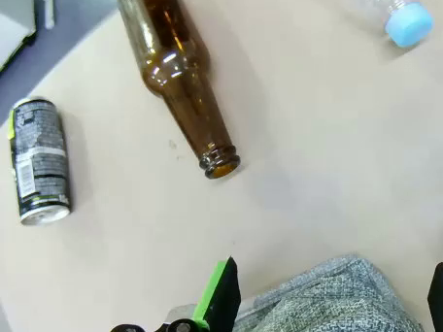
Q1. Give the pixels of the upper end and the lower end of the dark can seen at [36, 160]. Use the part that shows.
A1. [33, 97] and [45, 222]

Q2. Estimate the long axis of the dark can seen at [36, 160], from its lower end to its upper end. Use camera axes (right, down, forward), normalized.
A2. (-0.28, -0.92, 0.28)

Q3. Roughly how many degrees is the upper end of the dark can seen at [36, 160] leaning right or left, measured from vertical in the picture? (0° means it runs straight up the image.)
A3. 5° left

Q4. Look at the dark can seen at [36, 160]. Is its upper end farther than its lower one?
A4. Yes

